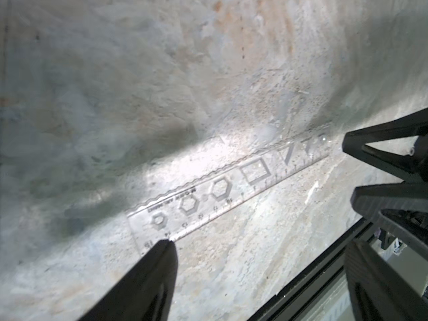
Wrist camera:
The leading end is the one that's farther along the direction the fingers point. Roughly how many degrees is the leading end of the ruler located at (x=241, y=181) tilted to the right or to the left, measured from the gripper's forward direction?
right by 54°
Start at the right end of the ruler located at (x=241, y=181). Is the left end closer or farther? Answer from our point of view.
closer
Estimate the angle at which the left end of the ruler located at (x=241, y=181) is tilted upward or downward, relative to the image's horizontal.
down by 28°
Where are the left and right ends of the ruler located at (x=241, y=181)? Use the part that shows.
(x=134, y=238) and (x=332, y=132)
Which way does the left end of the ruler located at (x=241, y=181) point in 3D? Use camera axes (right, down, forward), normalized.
[-0.89, 0.37, -0.28]
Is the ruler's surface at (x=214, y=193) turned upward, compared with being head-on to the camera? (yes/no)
no
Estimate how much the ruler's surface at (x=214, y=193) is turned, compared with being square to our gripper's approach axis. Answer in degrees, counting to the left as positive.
-36
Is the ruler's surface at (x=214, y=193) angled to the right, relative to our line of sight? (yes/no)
yes
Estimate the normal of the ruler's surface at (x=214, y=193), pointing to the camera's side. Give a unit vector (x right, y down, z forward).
[0.42, 0.38, -0.82]
